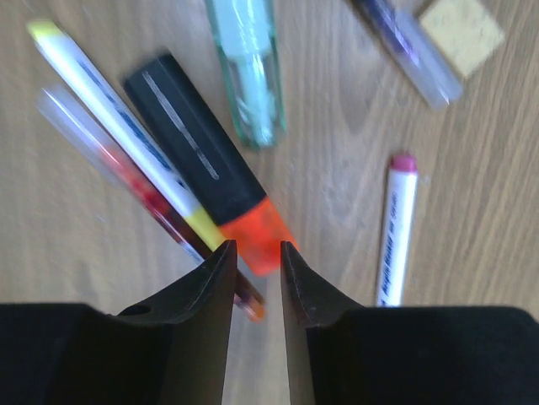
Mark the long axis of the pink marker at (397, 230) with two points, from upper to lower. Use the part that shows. (405, 153) and (388, 308)
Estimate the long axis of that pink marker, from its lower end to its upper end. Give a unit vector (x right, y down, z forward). [-0.04, -0.94, -0.35]
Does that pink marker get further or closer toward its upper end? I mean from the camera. closer
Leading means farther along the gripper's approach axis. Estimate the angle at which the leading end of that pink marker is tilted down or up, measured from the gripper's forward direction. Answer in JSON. {"direction": "up", "degrees": 61}
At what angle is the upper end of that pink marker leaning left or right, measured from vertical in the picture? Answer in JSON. {"direction": "right", "degrees": 6}
